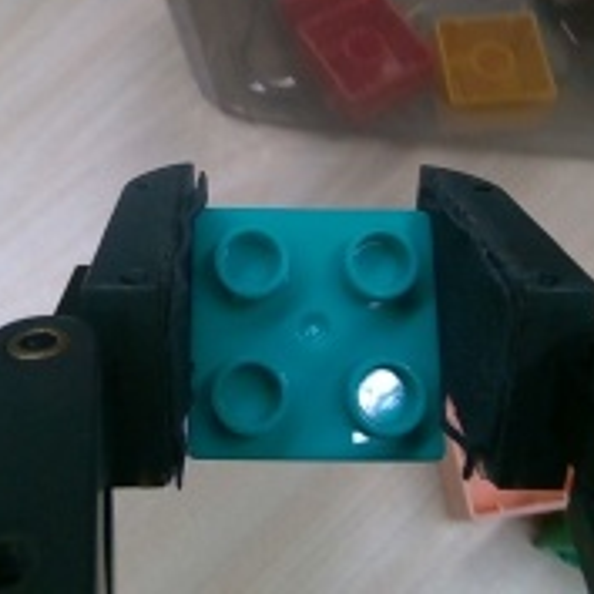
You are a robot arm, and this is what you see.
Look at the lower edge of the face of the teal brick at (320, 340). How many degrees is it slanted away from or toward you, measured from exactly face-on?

Toward me by 4°.

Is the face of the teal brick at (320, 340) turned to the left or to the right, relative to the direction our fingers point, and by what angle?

To the right by 2°.

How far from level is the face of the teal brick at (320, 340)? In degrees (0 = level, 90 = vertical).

11°.

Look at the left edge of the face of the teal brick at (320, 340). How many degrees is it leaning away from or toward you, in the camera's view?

Toward me by 8°.

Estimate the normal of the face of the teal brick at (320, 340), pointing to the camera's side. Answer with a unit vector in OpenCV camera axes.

x=0.10, y=-0.12, z=-0.99

